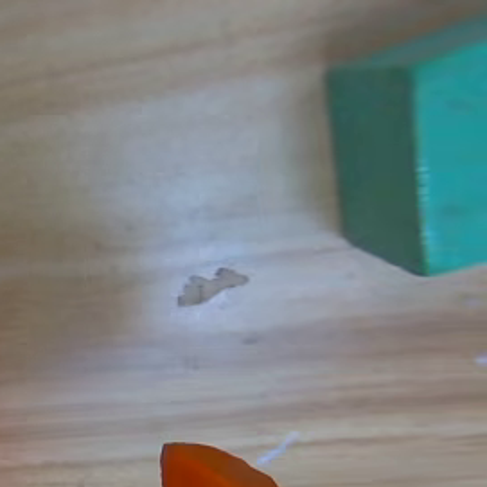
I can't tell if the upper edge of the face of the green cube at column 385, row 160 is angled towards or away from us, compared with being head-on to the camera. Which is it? towards
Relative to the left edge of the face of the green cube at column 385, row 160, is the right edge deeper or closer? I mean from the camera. closer
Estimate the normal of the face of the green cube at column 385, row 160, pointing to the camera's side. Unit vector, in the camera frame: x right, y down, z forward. (-0.95, 0.24, -0.22)
